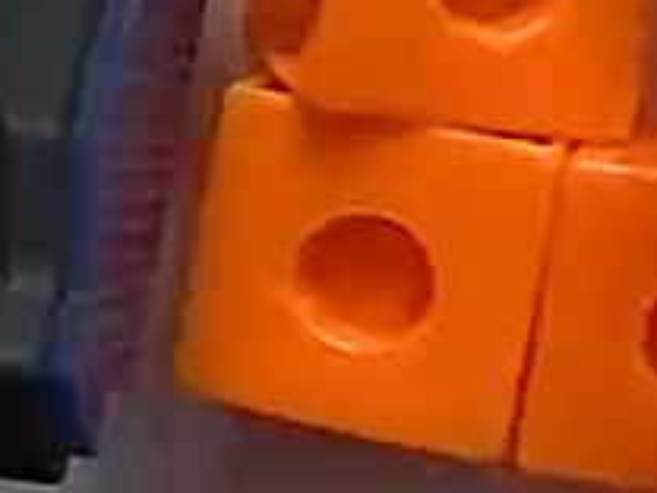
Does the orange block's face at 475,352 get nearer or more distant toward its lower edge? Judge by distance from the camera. more distant
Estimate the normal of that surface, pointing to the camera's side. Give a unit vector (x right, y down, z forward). [-0.10, 0.18, -0.98]
